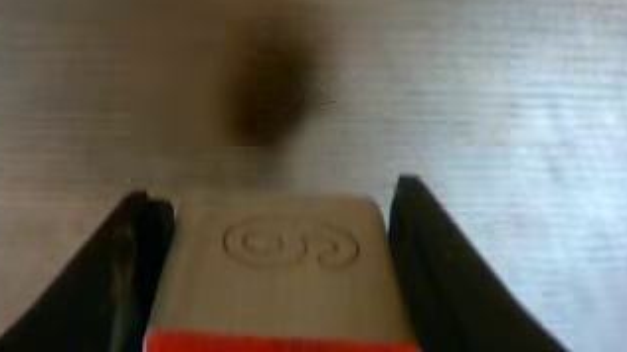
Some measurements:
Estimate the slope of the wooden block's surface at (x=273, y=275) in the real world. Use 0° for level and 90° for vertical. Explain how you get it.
Normal (right, down, forward): x=0.07, y=-0.89, z=-0.45
Up: x=0.12, y=0.61, z=-0.79
Result: 80 degrees
